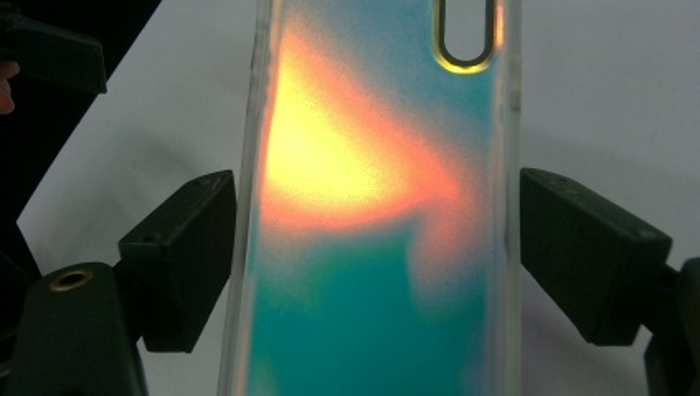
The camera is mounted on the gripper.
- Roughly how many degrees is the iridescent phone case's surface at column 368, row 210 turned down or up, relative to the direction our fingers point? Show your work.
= Normal (right, down, forward): [0.01, -0.11, -0.99]
Fingers: [-0.01, -0.31, 0.95]
Result: 24 degrees up
